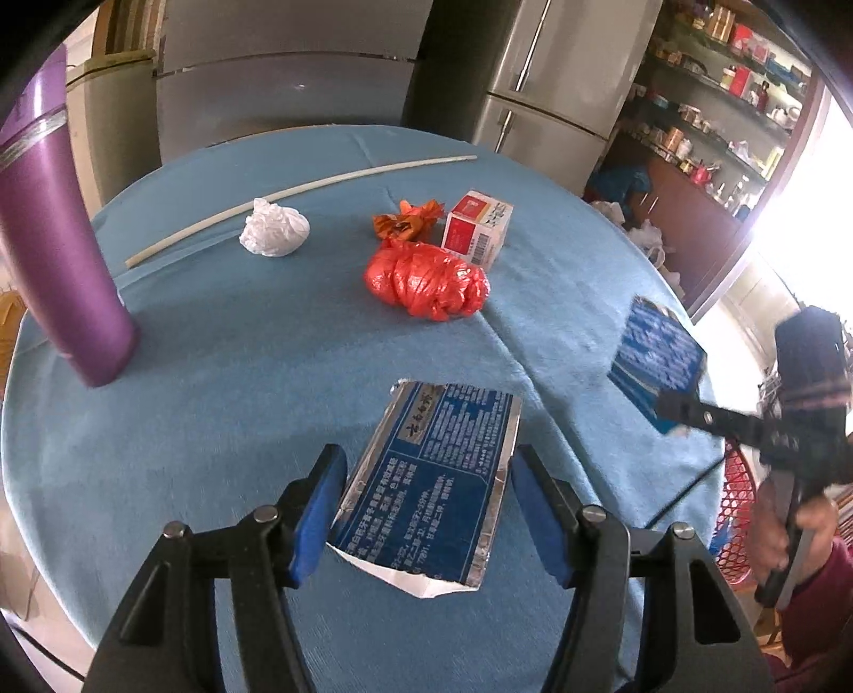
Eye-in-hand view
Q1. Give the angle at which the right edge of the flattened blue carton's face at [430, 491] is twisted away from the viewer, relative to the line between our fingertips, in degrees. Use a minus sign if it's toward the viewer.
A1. -1

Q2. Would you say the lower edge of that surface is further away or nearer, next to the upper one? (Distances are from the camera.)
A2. Nearer

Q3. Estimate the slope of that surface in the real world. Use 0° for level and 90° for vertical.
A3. 16 deg

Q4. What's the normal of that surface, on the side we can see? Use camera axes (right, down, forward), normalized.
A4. [0.01, -0.77, -0.64]

